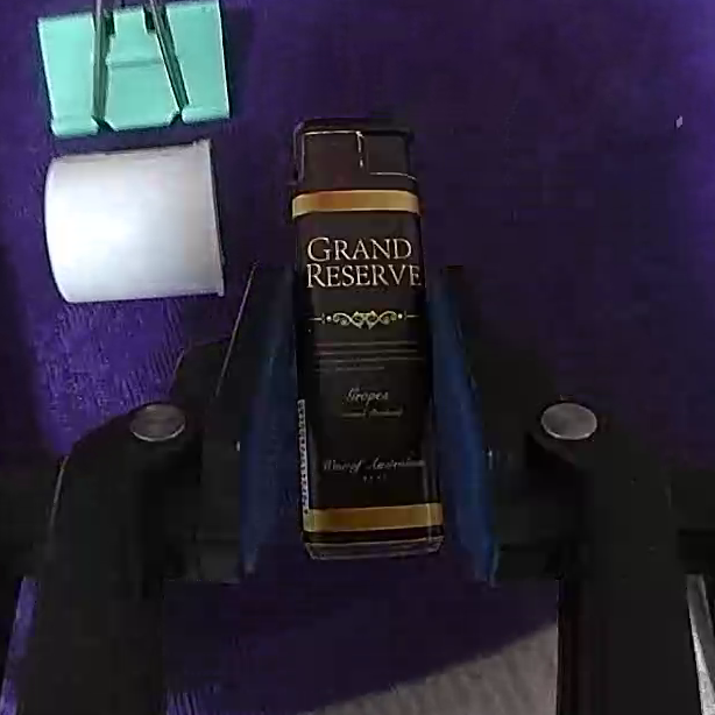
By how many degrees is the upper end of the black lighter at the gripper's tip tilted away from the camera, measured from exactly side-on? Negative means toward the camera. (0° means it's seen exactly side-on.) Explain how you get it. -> Ends: upper (352, 117); lower (377, 558)
Axis, lower to upper (right, down, forward): [-0.05, -0.99, 0.11]
Result: 9
